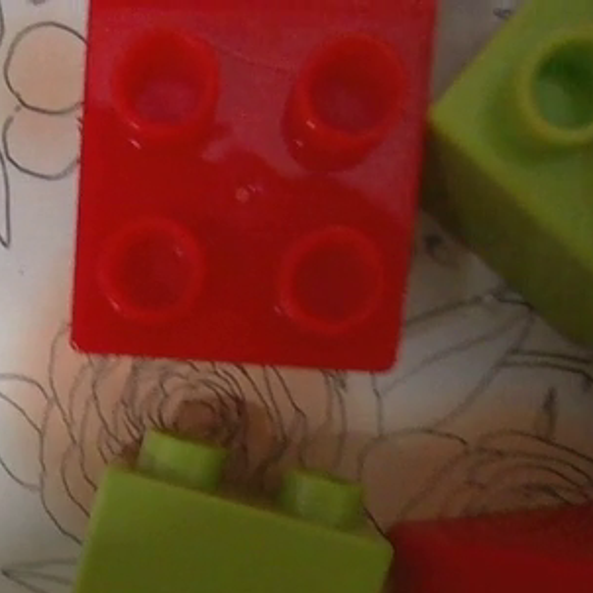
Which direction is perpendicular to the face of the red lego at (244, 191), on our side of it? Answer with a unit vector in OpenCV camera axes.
[0.14, -0.02, -0.99]
